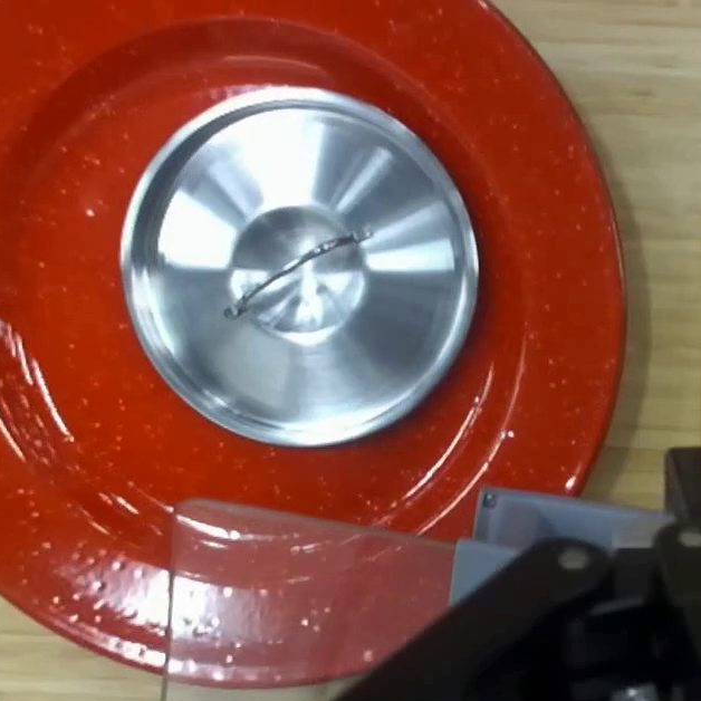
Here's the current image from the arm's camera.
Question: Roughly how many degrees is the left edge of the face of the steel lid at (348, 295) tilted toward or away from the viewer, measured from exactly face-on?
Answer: away from the viewer by 17°

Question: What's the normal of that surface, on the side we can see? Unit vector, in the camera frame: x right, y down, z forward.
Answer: (-0.30, 0.03, -0.95)

